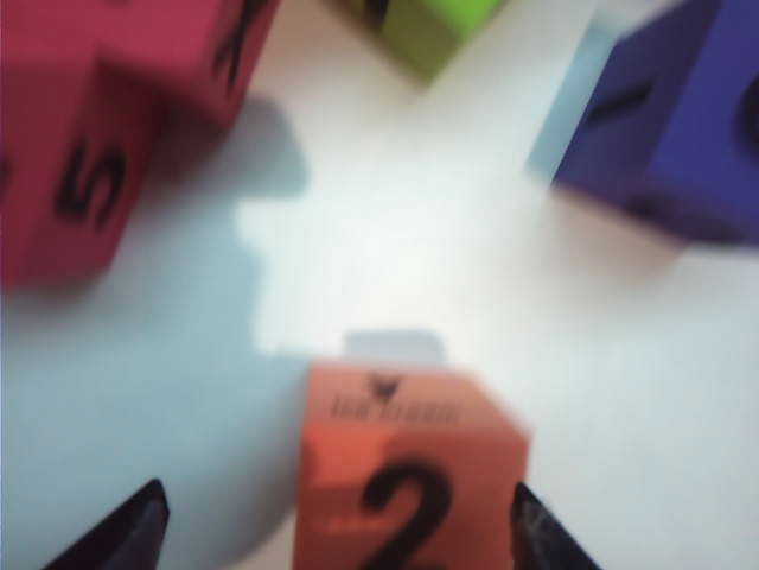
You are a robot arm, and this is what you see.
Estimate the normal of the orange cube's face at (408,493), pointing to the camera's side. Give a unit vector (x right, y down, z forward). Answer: (0.10, 0.09, -0.99)
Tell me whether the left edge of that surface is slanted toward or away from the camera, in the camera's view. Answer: toward
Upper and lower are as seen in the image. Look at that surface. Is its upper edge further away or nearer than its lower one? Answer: nearer
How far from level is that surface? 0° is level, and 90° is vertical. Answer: 2°
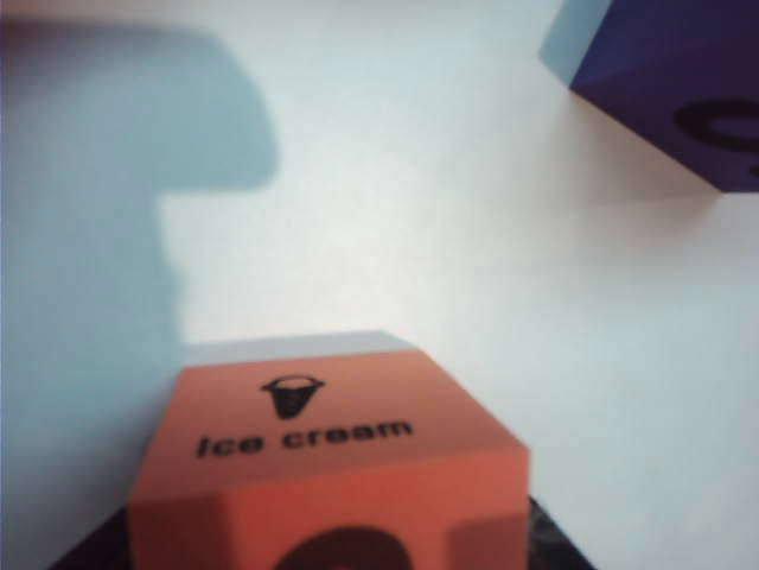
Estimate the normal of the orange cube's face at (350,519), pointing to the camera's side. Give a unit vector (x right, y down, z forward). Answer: (0.21, 0.19, -0.96)
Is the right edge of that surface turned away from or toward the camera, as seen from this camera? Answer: away
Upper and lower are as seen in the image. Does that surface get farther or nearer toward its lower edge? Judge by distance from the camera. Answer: farther
